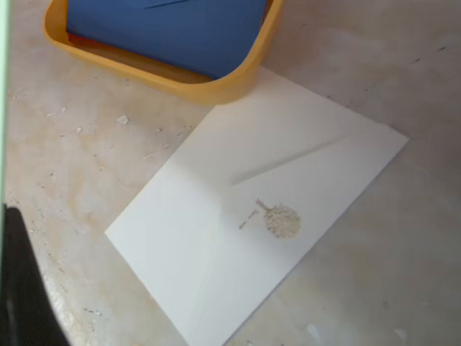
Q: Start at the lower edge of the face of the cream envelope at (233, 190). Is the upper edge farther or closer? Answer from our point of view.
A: Farther.
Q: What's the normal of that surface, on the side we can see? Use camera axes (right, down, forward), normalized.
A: x=-0.11, y=-0.25, z=-0.96
